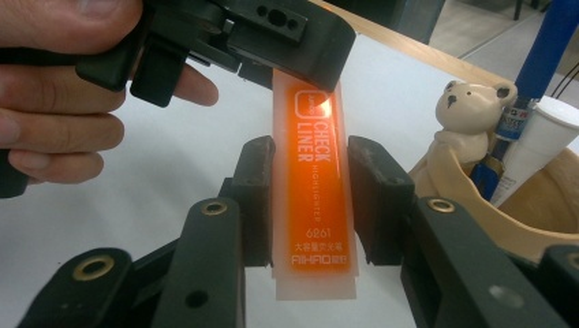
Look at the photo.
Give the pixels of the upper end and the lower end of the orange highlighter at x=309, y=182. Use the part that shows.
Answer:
x=304, y=68 and x=314, y=300
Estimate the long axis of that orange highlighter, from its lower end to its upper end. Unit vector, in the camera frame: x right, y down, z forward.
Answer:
x=-0.03, y=-0.97, z=0.25
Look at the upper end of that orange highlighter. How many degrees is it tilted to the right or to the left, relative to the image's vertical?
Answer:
left by 2 degrees
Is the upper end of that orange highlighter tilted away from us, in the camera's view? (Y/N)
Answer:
Y
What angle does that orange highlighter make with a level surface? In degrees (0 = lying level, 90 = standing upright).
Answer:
29 degrees
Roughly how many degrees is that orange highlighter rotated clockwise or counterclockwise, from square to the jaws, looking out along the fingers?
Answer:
CCW by 2 degrees
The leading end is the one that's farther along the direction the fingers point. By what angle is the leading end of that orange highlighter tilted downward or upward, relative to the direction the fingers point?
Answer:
up by 58 degrees
